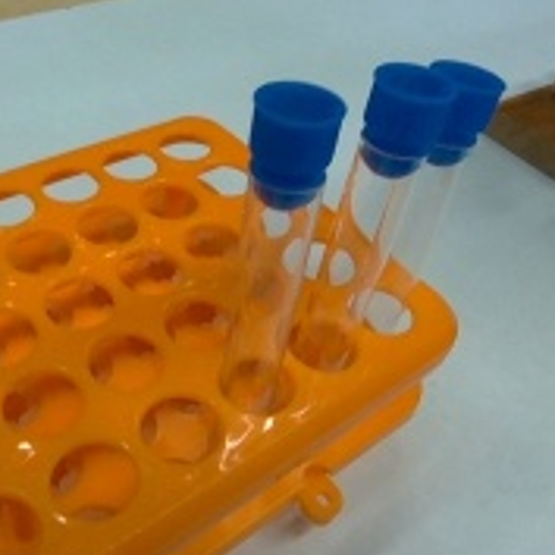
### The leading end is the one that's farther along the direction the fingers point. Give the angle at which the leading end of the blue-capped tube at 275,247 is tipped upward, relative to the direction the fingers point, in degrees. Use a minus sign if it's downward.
-70

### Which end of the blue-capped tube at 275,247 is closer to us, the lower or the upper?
the upper end

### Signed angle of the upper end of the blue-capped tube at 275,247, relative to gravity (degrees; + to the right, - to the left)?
-3

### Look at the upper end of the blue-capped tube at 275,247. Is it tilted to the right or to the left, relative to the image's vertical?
right

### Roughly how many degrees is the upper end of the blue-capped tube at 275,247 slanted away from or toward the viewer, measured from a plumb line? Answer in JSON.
{"direction": "away", "degrees": 2}

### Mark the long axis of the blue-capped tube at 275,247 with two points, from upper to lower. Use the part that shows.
302,83 and 247,412

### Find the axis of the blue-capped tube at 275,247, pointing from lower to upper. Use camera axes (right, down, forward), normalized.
(0.13, -0.73, -0.67)

